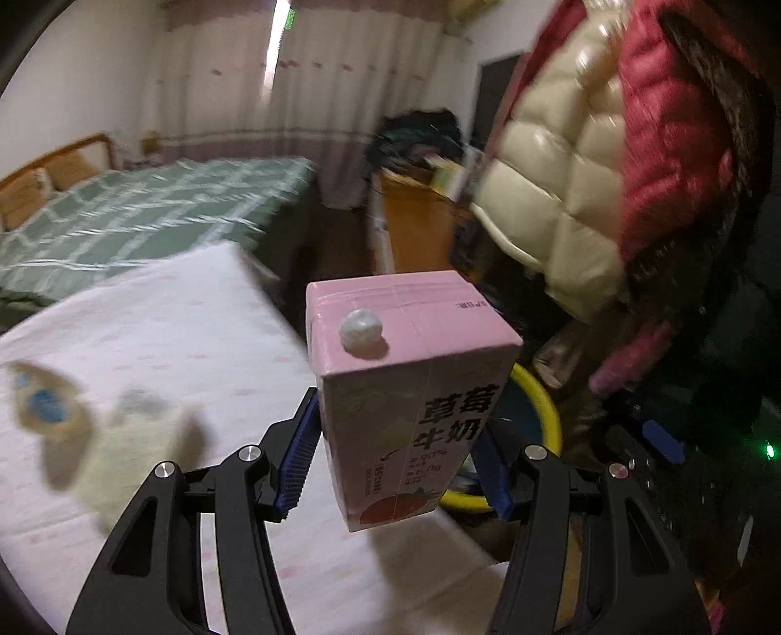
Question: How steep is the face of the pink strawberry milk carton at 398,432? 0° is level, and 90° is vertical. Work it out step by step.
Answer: Normal (right, down, forward): x=0.26, y=0.56, z=-0.79
Up: x=0.16, y=-0.77, z=-0.62
Result: 84°.

